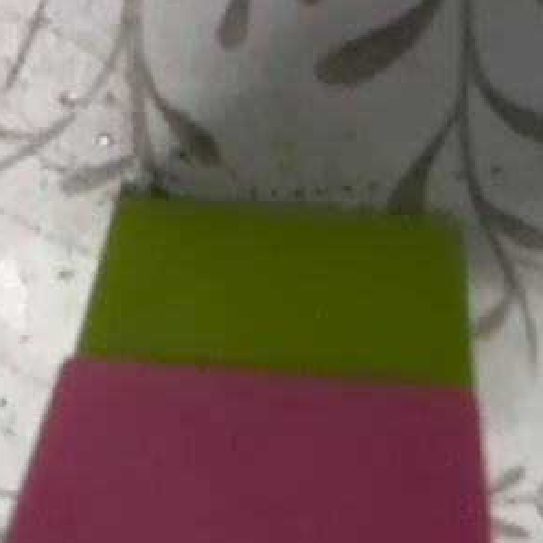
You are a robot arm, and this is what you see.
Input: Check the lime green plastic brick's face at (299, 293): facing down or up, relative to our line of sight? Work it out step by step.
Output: Normal (right, down, forward): [0.06, -0.81, -0.59]
Result: up
